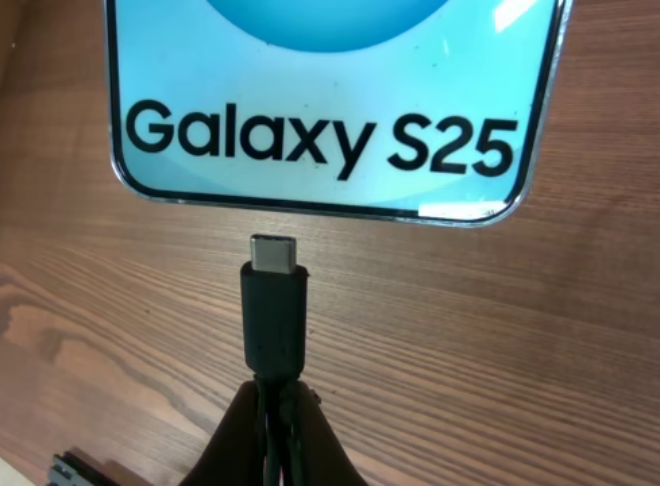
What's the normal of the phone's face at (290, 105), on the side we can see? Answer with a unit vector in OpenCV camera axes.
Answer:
[-0.09, 0.30, -0.95]
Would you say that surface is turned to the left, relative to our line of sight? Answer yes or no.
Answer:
Yes.
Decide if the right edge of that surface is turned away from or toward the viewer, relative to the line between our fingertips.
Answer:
Toward.
